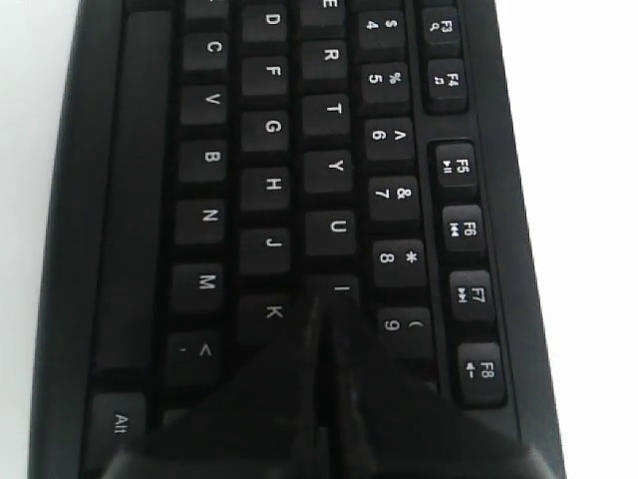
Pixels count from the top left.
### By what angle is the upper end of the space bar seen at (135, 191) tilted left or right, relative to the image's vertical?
Right by 5 degrees

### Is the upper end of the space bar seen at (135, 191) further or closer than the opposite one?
Further

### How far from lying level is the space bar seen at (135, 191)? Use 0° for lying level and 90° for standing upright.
0 degrees

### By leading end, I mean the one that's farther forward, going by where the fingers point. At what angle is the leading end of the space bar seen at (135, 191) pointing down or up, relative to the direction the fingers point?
Up by 54 degrees

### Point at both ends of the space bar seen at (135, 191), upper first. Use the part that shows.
(151, 8) and (118, 371)

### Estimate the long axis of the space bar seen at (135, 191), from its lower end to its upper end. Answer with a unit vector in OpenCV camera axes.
(-0.01, -0.97, 0.23)

